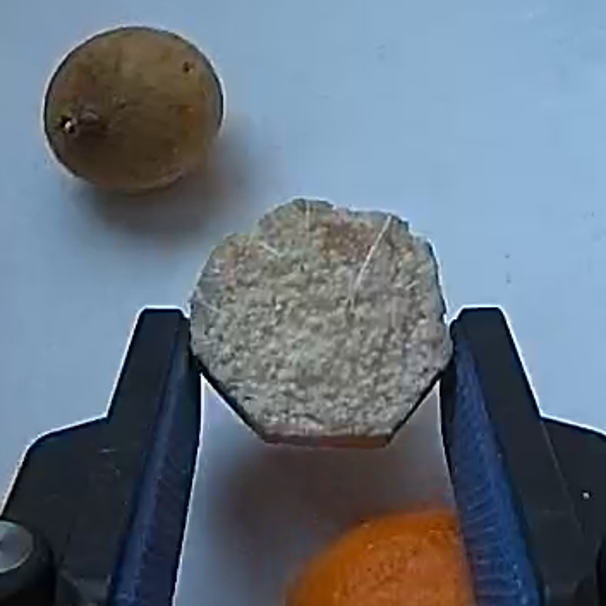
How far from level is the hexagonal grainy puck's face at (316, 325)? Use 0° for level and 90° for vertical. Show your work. Normal (right, down, forward): x=-0.11, y=-0.20, z=-0.97
Up: x=-0.03, y=-0.40, z=-0.92
Result: 13°.
